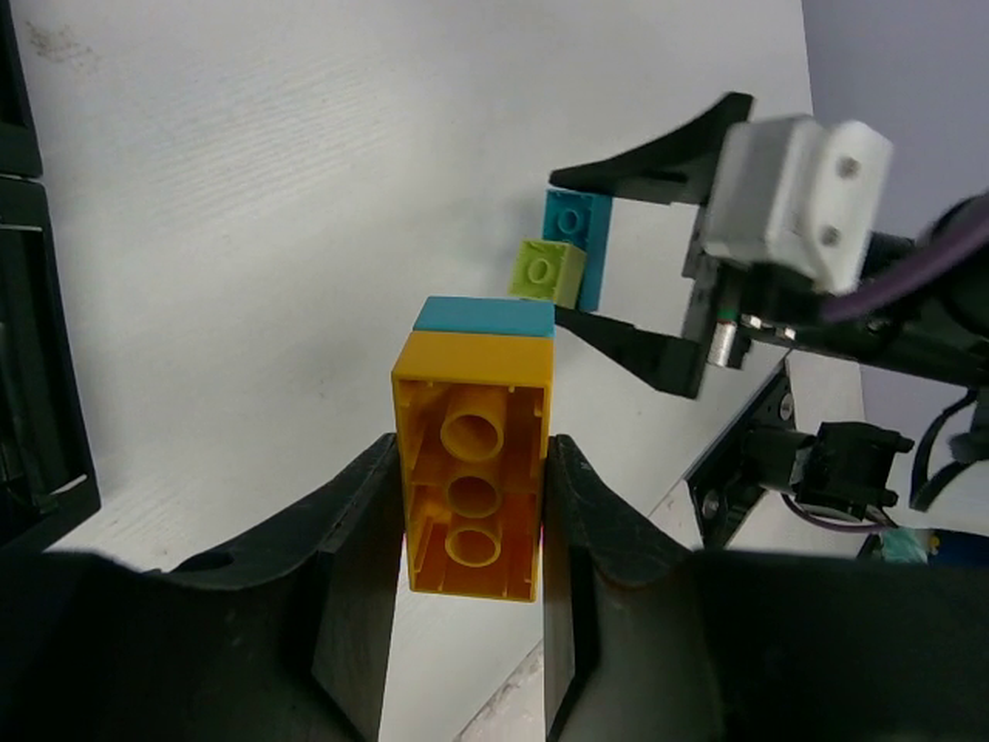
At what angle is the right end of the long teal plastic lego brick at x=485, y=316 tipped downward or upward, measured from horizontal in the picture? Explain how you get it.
Ends: right x=554, y=319; left x=415, y=313
Result: Down by 2 deg

